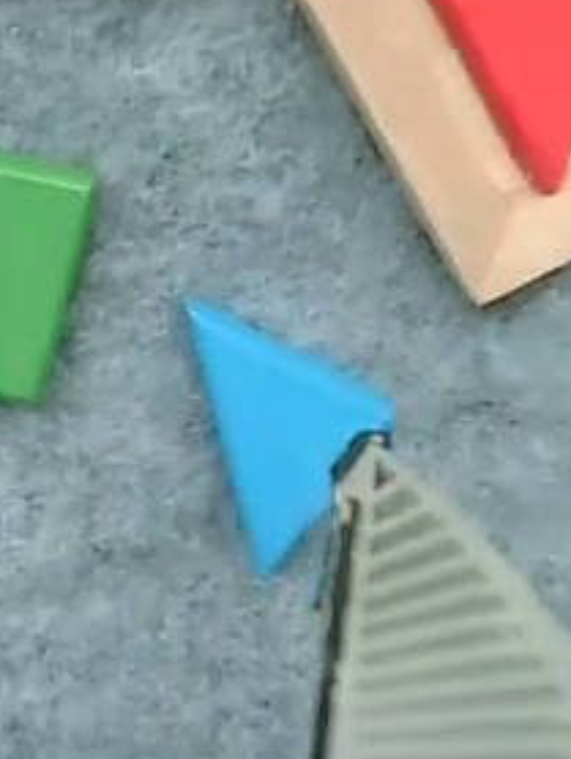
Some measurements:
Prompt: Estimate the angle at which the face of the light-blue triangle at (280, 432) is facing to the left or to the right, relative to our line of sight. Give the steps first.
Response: Normal (right, down, forward): [0.17, 0.38, -0.91]
Result: 11 degrees right

